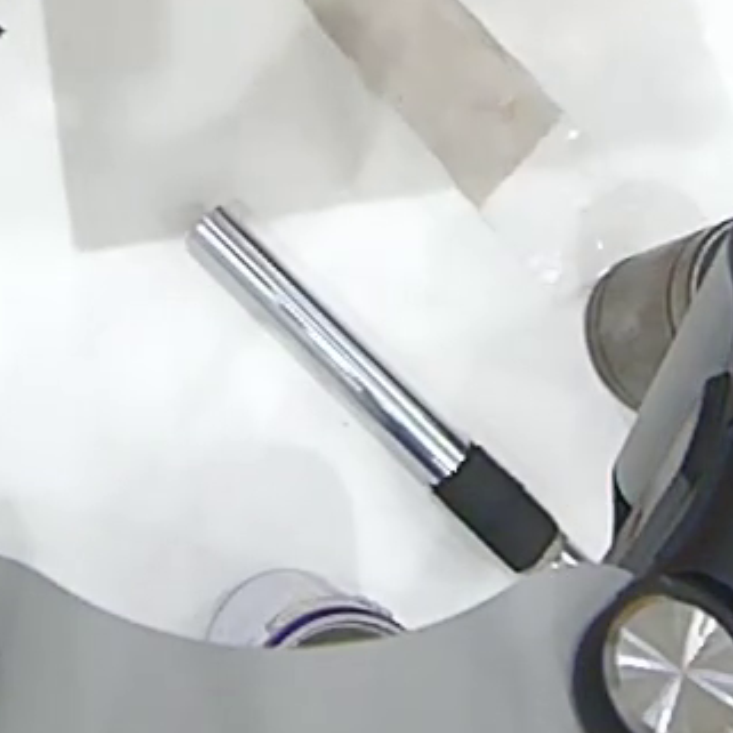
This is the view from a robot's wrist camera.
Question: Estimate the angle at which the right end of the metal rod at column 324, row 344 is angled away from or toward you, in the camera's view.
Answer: 4° away

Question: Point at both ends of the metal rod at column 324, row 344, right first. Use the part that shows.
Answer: column 457, row 473 and column 198, row 223

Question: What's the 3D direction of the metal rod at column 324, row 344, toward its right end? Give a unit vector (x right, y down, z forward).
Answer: x=0.74, y=0.67, z=0.10

